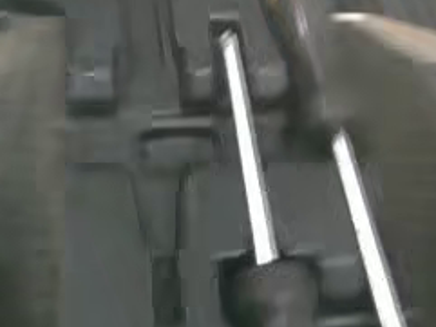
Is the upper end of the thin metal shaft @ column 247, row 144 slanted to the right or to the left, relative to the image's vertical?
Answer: Left
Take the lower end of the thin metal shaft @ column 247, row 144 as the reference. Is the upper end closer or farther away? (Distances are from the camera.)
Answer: Farther away
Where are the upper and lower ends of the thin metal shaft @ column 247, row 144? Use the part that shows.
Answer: column 228, row 32 and column 268, row 264
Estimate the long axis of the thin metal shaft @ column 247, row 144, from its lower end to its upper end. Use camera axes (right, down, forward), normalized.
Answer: x=-0.11, y=-0.84, z=0.54
